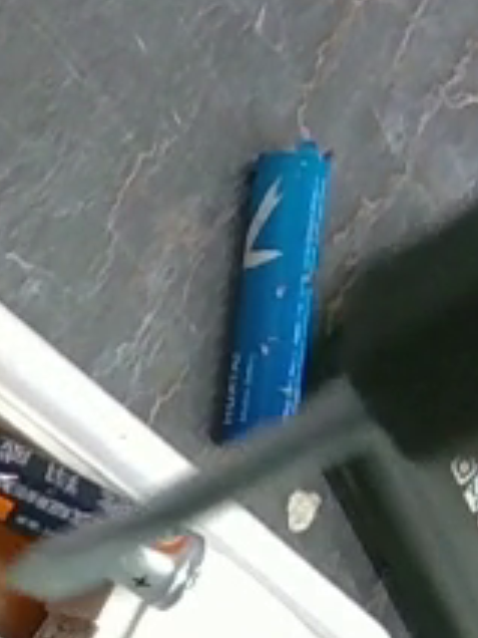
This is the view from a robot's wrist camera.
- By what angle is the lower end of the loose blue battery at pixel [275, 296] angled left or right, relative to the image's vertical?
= left by 7 deg
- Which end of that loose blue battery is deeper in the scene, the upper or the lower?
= the upper end
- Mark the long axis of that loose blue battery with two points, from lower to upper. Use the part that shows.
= [257, 444] and [293, 139]
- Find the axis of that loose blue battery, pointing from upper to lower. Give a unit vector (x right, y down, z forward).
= x=-0.09, y=0.97, z=-0.21
